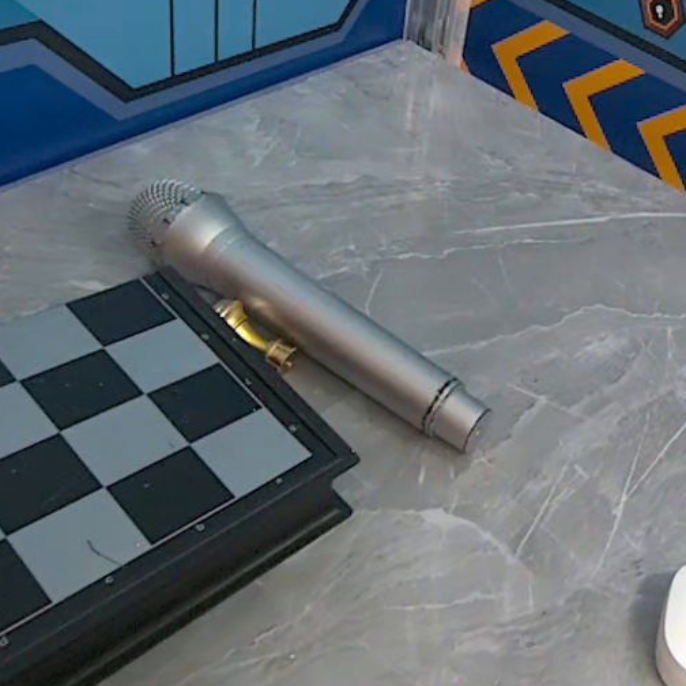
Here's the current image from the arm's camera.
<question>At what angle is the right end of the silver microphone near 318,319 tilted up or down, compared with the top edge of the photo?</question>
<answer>Down by 36°.</answer>
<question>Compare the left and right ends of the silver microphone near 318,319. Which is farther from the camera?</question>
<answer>The left end.</answer>
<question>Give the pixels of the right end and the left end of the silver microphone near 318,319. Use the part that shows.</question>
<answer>478,434 and 139,192</answer>
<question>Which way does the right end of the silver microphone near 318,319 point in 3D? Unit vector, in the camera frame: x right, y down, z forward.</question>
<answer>[0.75, 0.54, -0.38]</answer>
